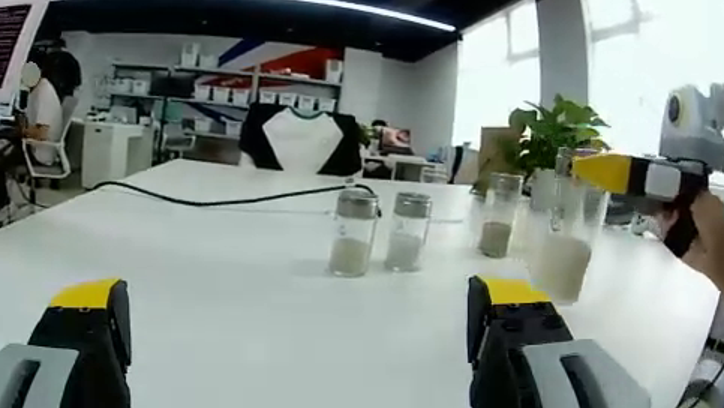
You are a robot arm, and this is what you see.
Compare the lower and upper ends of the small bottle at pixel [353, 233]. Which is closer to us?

The upper end

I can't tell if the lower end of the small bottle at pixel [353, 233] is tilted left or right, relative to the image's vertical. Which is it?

Left

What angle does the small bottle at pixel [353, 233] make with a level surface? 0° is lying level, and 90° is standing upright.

86°

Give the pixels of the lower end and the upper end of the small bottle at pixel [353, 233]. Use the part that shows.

[347, 276] and [360, 189]

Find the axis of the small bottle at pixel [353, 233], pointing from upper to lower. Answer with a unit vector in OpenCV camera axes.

x=-0.13, y=0.98, z=0.15

